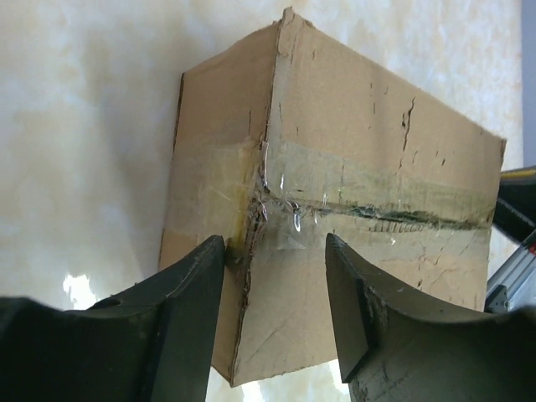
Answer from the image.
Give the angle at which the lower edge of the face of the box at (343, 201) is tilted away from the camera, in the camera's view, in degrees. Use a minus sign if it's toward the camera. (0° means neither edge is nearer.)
7
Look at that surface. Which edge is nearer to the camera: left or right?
The left edge.
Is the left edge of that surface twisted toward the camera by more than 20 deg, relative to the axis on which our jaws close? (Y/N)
Y
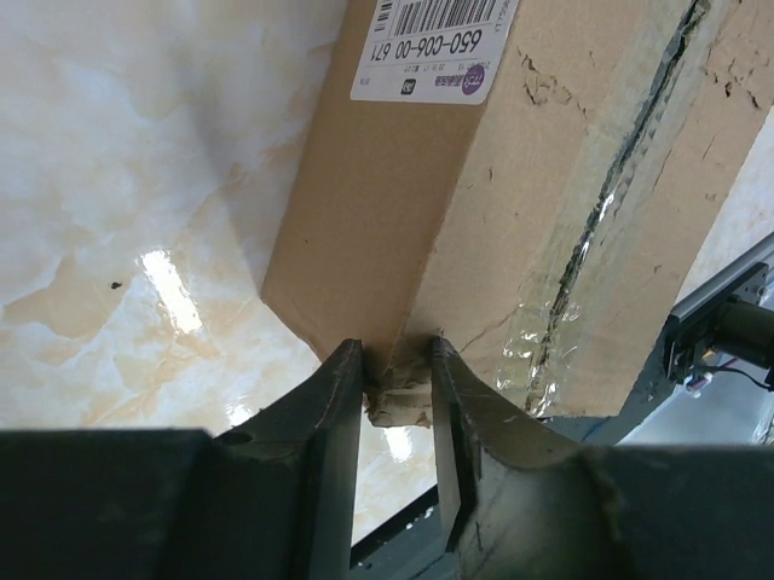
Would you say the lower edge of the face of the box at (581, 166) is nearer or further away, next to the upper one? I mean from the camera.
Further away.
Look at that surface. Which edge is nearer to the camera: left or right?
The left edge.
